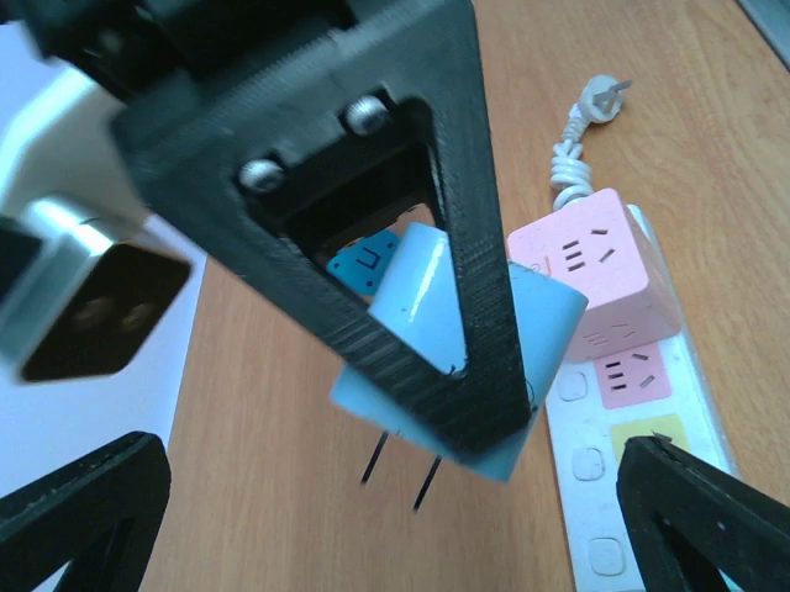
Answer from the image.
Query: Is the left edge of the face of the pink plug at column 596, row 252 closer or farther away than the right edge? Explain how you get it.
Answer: Normal (right, down, forward): (-0.63, -0.36, -0.68)
Result: Farther away.
